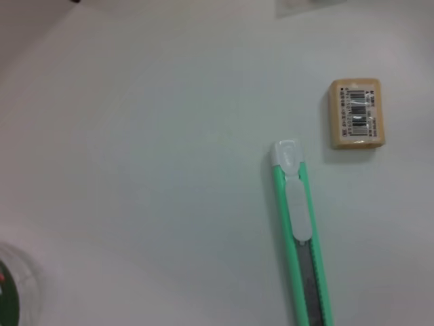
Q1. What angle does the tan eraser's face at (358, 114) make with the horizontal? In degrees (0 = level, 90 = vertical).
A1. 1°

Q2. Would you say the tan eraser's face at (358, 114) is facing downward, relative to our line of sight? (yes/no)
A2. no

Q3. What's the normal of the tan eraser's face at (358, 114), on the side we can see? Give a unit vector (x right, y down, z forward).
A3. [-0.01, -0.19, -0.98]

